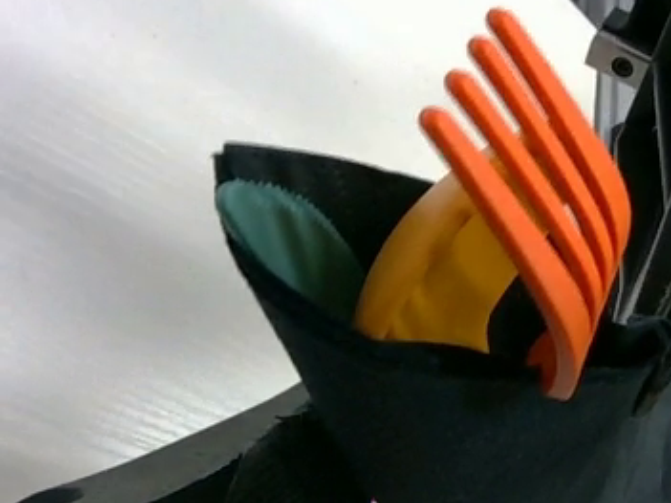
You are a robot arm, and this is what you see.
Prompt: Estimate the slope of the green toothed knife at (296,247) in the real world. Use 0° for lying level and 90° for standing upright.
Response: 24°.

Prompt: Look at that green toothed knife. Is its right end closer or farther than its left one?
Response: Farther.

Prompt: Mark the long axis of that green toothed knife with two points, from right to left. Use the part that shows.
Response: (363,310) and (224,181)

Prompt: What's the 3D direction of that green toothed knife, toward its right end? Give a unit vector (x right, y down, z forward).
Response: (0.51, 0.54, 0.67)

